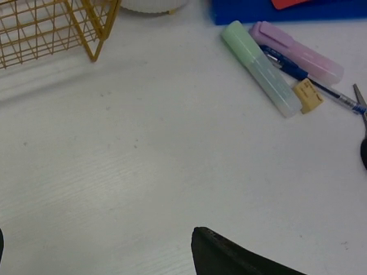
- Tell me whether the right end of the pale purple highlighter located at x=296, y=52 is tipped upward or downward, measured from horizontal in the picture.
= down
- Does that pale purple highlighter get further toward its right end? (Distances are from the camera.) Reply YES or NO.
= YES
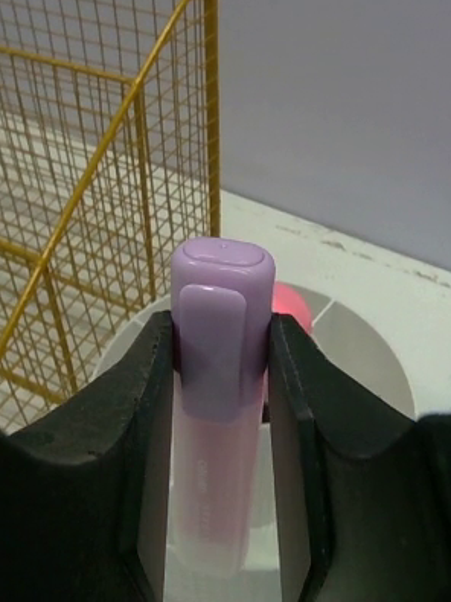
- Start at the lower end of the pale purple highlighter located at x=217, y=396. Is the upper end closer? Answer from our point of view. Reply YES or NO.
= YES
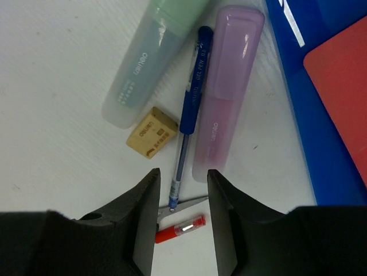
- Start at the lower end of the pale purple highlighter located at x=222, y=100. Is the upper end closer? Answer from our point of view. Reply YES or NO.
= YES
